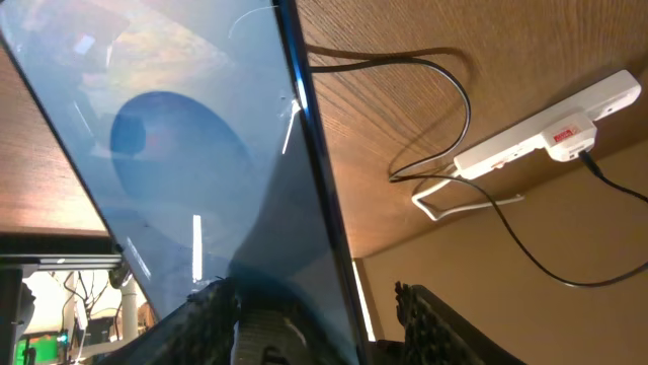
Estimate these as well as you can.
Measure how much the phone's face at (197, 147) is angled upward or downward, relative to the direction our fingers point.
3° down
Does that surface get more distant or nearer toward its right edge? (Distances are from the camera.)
nearer
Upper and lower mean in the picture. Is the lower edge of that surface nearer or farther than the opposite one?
farther
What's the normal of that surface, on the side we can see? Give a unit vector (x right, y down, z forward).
x=-0.30, y=0.46, z=-0.83
